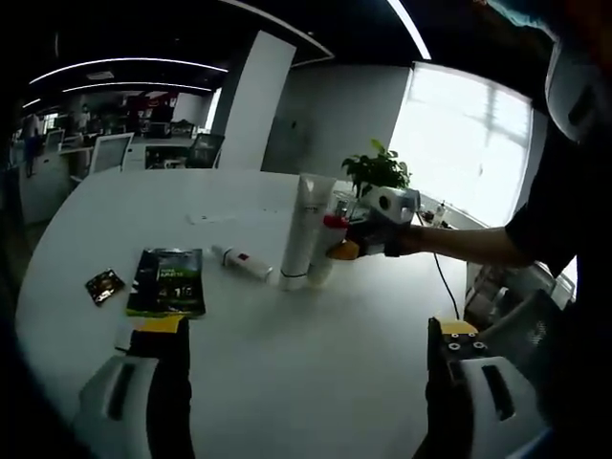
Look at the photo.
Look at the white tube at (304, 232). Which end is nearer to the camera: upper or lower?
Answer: the upper end
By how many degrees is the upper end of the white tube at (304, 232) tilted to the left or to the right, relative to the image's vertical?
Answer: 16 degrees to the right
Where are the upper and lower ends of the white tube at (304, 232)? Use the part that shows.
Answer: (320, 174) and (288, 290)
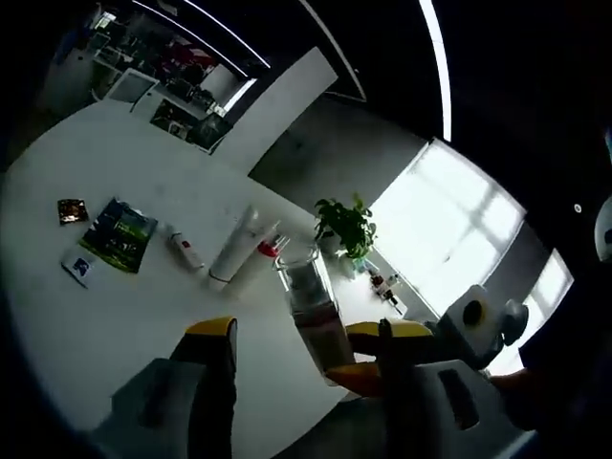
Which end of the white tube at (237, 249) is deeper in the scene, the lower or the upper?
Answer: the lower end
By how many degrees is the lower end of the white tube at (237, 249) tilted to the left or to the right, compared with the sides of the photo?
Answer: 37 degrees to the left
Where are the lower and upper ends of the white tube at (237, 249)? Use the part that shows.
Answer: (210, 287) and (266, 211)
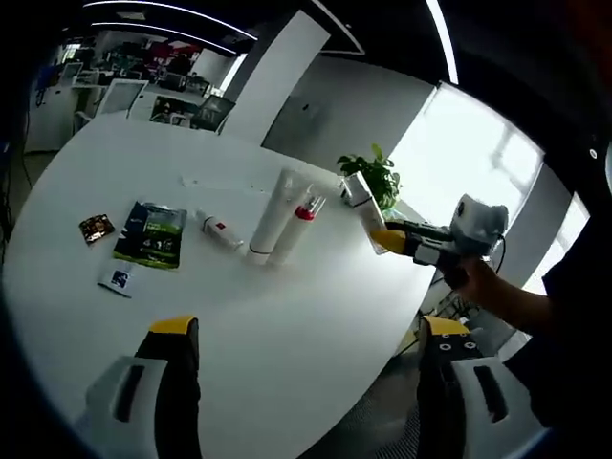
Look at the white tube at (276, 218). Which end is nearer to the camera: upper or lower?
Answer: the upper end
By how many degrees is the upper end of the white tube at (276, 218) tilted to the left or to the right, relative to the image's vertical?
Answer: 29 degrees to the right
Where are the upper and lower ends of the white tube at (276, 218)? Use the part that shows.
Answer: (300, 174) and (252, 262)
